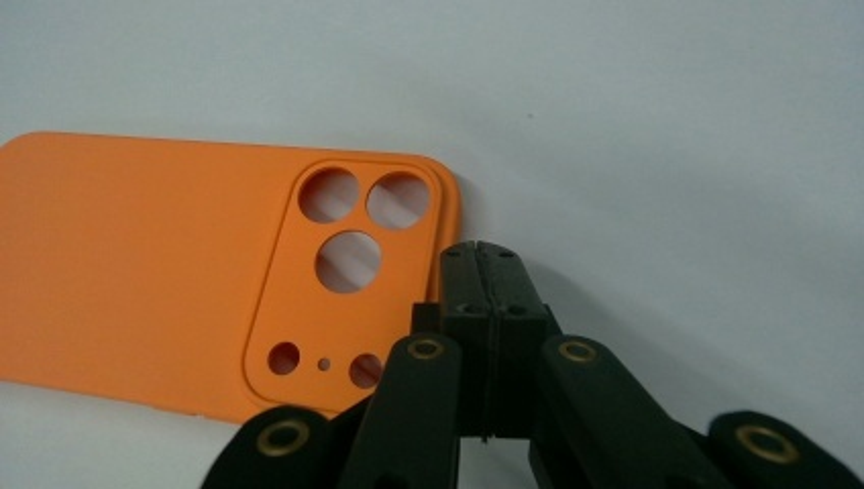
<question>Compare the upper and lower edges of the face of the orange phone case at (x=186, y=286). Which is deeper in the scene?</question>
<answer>The upper edge</answer>
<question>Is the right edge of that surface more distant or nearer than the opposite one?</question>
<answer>Nearer</answer>
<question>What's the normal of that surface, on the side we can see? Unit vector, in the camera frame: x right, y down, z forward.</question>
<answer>[-0.14, -0.33, -0.93]</answer>
